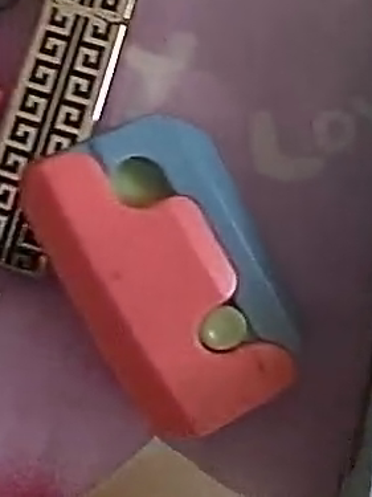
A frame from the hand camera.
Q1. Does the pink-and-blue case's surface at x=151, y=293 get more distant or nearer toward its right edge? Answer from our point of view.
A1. more distant

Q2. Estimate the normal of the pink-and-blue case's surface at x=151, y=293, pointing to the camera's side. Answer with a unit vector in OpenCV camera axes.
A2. (0.38, 0.03, -0.93)

